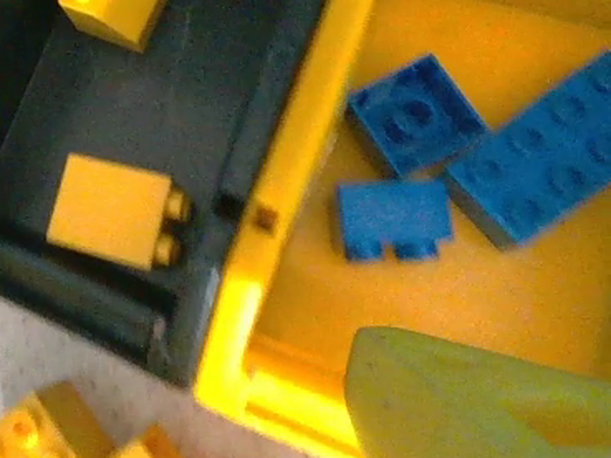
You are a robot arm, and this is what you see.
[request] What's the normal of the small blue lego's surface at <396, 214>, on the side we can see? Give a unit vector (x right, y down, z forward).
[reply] [0.08, -0.06, -1.00]
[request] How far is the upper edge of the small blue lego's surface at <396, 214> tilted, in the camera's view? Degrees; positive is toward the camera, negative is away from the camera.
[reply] -5
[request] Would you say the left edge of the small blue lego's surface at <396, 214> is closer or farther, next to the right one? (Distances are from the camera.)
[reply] Closer
